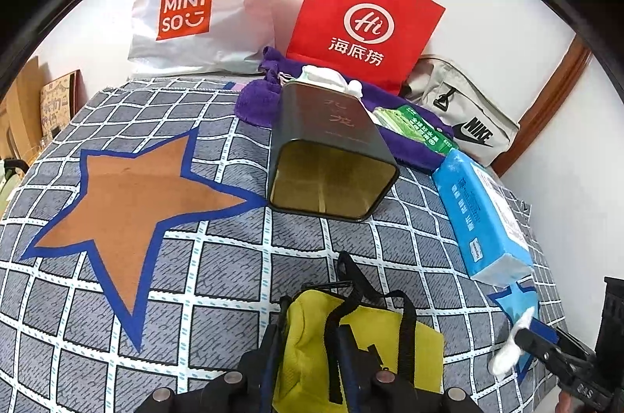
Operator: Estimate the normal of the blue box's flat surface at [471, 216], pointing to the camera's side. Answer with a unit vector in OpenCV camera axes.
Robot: x=-0.97, y=-0.17, z=-0.16
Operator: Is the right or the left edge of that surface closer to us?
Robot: right
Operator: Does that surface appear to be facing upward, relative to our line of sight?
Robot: yes
